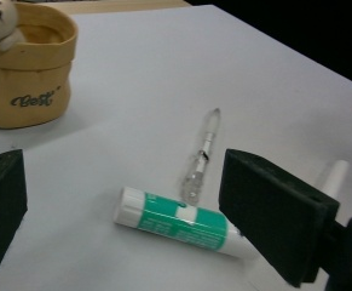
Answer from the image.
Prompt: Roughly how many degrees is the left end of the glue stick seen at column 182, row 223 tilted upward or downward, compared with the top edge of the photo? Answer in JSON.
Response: {"direction": "up", "degrees": 18}

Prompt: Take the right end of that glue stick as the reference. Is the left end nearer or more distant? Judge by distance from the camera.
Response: Nearer

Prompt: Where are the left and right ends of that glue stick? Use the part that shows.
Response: column 118, row 202 and column 259, row 247

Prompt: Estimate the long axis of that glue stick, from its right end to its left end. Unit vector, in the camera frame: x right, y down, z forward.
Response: x=-0.92, y=-0.30, z=-0.25

